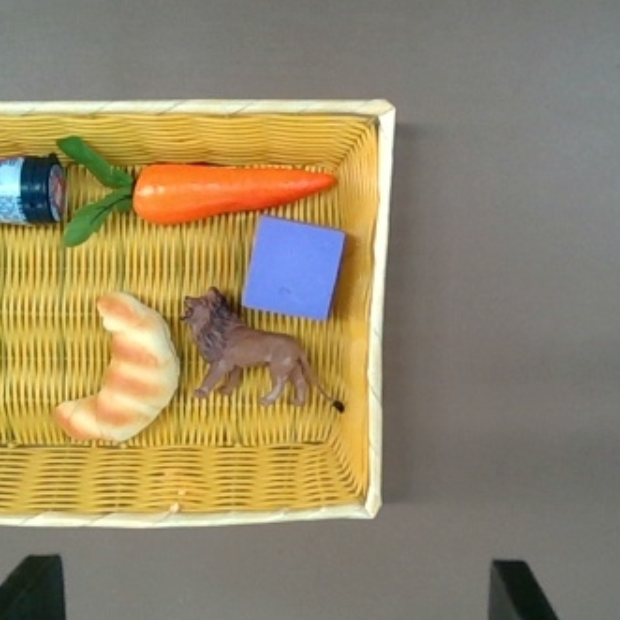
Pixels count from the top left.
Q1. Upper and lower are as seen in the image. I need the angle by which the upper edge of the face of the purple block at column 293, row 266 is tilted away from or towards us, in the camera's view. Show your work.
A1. Normal (right, down, forward): x=-0.01, y=0.12, z=-0.99
Result: Towards by 4 degrees.

